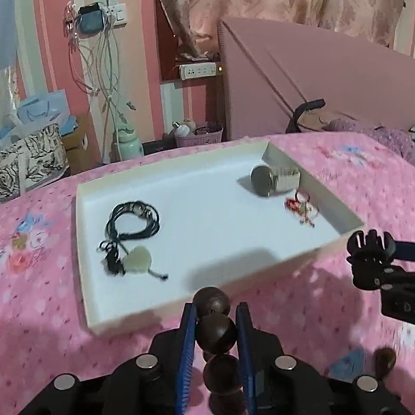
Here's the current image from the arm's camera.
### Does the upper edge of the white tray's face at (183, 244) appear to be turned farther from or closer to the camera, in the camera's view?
Farther from the camera

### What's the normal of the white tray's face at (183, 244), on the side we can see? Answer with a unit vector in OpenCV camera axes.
x=-0.01, y=-0.77, z=-0.64

